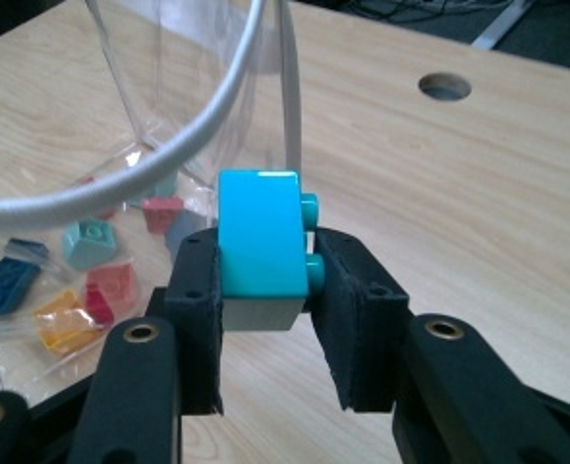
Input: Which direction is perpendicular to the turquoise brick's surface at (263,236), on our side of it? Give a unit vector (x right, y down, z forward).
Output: x=0.10, y=-0.49, z=-0.87
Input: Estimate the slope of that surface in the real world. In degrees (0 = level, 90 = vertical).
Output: 10°
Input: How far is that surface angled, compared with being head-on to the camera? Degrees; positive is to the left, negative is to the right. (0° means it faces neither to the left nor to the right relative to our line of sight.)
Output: -4
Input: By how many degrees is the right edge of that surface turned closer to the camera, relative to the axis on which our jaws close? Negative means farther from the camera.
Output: 1
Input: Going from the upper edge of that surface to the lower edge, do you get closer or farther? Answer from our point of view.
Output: closer
